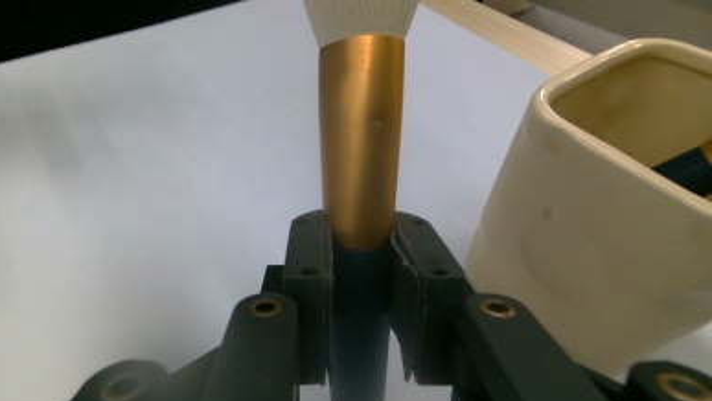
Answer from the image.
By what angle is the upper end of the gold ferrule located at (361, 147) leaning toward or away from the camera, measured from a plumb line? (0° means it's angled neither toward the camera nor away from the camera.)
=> 33 deg away
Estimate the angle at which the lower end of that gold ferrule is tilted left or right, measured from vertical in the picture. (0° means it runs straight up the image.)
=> 2 deg left
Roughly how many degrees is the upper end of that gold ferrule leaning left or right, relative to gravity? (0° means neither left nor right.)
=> 0 deg
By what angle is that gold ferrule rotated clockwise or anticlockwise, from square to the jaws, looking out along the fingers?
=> 0 deg
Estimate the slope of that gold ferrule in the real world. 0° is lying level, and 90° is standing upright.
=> 57 deg
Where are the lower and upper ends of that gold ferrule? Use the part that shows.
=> (357, 249) and (366, 35)
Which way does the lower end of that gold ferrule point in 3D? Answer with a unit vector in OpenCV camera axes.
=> [-0.03, 0.97, 0.26]
